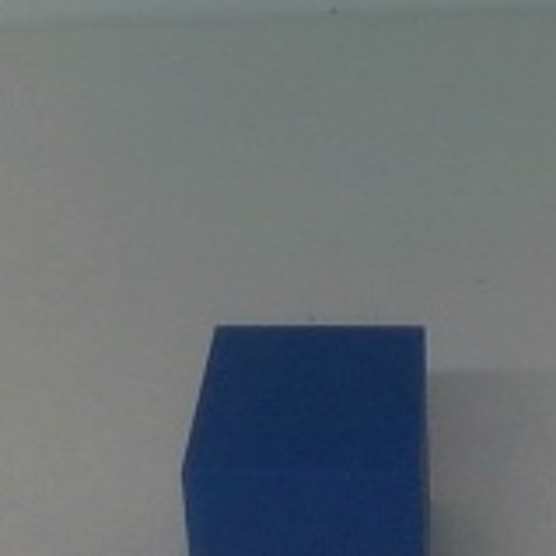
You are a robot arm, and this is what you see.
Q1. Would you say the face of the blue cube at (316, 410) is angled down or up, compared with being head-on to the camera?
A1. Up

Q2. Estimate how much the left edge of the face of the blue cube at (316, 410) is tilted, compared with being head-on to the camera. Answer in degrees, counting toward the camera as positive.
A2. -5

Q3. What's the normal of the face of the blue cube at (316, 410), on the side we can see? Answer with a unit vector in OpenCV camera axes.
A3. (-0.07, -0.76, -0.65)

